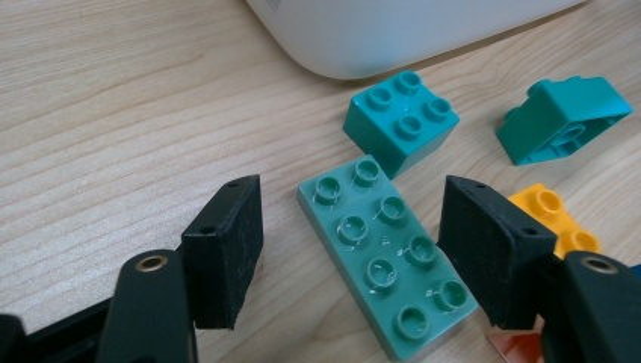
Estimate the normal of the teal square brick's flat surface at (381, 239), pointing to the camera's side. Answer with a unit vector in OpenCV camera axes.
[0.09, -0.49, -0.87]
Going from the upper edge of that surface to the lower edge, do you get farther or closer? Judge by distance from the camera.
Closer
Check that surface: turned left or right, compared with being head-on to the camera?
Right
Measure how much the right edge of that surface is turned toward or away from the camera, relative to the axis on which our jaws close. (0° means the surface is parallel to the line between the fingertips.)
Away by 5 degrees
